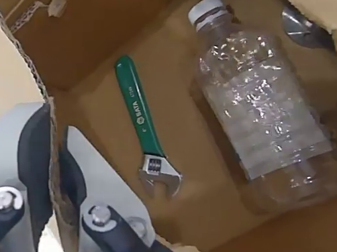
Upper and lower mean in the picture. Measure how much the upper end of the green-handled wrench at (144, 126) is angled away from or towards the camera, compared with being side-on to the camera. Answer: 6° away
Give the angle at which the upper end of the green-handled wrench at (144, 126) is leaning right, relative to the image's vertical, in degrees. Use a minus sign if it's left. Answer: -18
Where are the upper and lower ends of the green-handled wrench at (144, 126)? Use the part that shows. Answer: (121, 57) and (167, 198)
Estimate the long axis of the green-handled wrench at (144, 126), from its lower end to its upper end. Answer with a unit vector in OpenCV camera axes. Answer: (-0.31, -0.95, 0.08)
